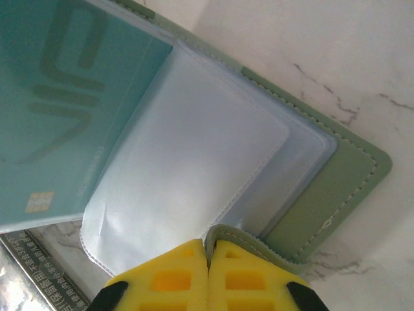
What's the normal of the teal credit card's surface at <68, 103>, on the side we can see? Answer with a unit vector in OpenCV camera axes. x=0.72, y=0.62, z=-0.30
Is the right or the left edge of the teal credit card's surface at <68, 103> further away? right
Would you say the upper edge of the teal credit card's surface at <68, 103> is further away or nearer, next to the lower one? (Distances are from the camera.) nearer
